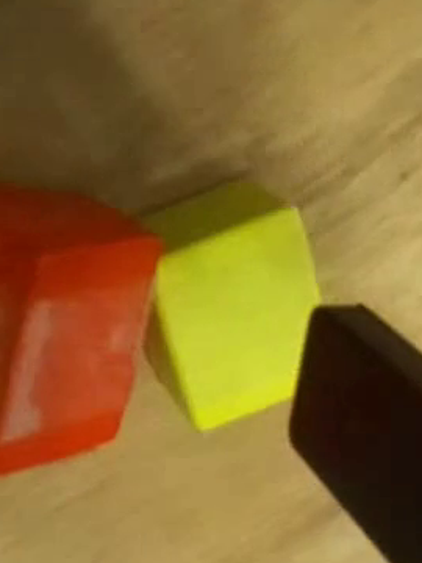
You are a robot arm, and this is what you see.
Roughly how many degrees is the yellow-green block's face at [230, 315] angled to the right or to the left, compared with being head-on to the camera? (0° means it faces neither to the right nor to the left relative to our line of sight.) To the right by 24°.
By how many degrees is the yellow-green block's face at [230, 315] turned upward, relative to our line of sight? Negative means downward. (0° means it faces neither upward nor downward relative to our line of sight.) -24
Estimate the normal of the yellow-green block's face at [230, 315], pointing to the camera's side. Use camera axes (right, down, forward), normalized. (0.37, 0.35, -0.86)
